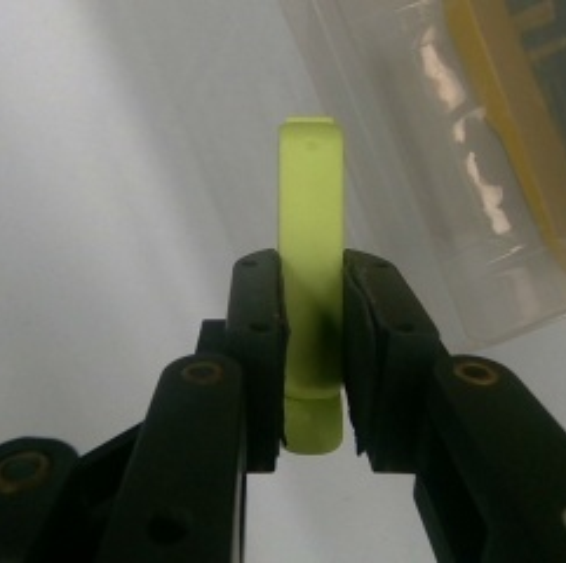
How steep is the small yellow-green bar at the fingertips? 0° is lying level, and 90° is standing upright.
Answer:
4°
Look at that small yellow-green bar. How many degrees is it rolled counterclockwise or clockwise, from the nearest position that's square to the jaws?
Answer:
1° counterclockwise
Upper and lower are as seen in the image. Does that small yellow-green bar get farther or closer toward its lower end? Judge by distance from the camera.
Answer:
farther
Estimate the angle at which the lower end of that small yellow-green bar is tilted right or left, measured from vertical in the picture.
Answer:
0°
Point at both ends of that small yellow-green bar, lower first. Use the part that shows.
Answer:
312,453 and 313,117
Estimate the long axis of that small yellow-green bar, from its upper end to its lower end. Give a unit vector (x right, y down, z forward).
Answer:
(0.01, 0.99, 0.15)
